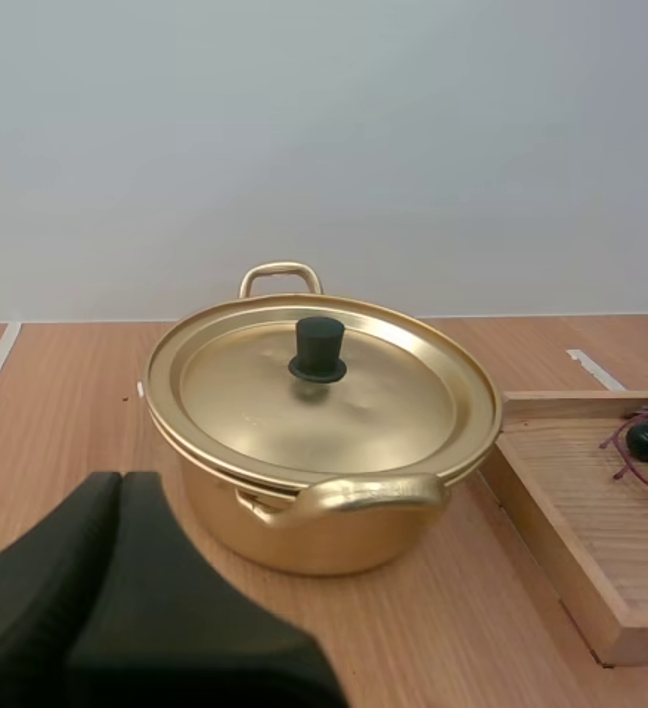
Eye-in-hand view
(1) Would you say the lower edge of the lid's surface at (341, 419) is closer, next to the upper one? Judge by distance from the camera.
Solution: yes
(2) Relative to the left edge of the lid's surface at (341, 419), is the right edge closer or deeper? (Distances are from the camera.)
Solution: deeper
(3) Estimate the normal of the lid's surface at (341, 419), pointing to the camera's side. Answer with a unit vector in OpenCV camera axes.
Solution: x=0.12, y=-0.84, z=-0.53
